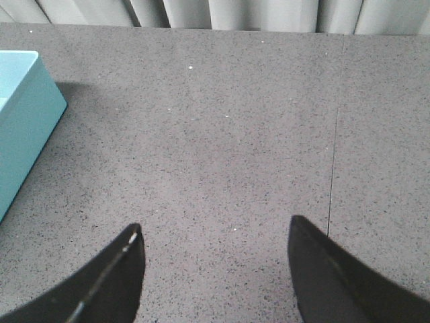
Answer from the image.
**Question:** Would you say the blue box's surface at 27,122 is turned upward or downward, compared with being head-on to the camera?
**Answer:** down

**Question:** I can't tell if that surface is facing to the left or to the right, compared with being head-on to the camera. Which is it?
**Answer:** right

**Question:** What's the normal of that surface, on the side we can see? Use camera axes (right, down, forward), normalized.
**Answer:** x=0.98, y=0.14, z=-0.15

